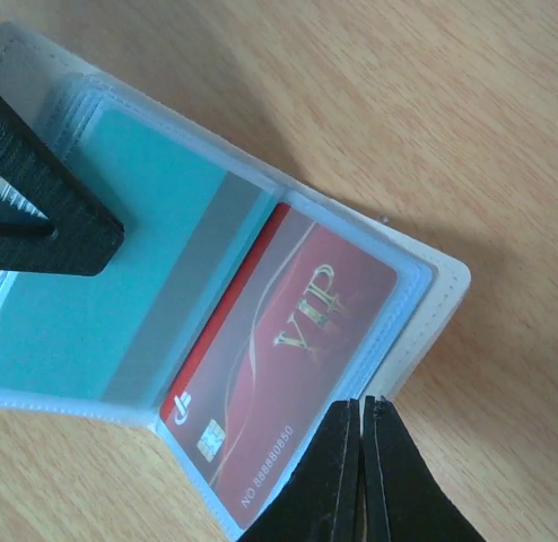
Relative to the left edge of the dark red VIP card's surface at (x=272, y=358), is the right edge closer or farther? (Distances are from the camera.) Closer.
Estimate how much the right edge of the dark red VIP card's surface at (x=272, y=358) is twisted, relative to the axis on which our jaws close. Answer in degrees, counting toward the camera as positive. 29
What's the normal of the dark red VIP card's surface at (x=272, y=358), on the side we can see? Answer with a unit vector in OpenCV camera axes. x=-0.63, y=-0.23, z=-0.74
